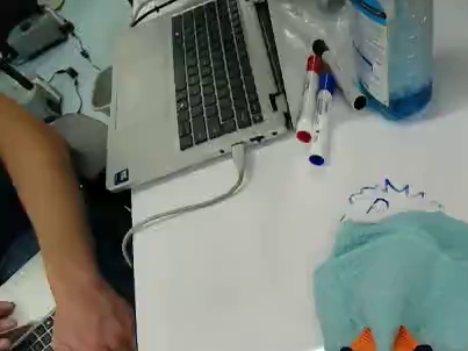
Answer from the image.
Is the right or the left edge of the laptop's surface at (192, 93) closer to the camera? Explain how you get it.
Normal (right, down, forward): (-0.49, -0.58, -0.65)
Result: the right edge
